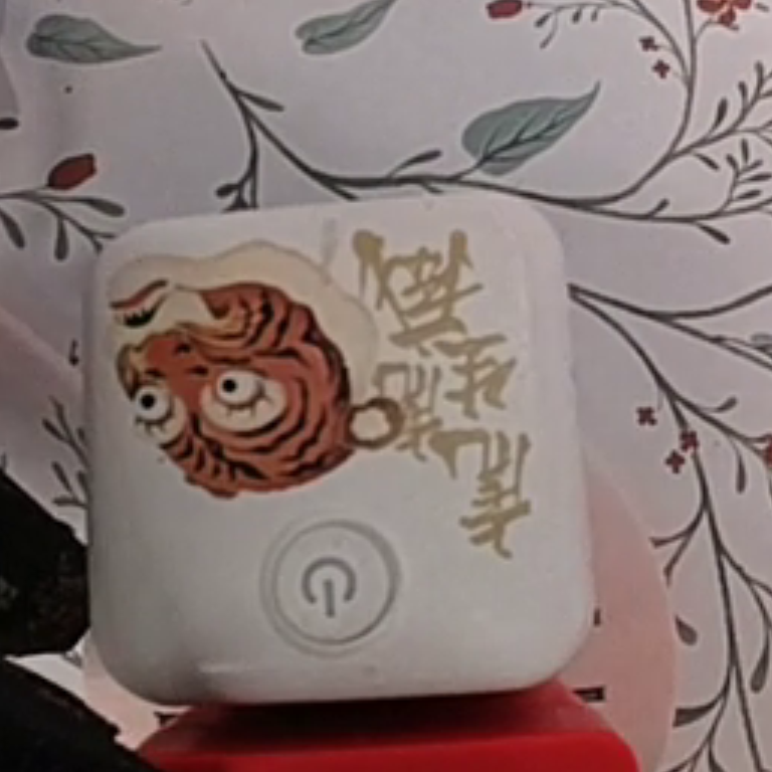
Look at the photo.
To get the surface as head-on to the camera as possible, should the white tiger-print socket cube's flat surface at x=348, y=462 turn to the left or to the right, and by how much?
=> Turn it to the right by 5 deg
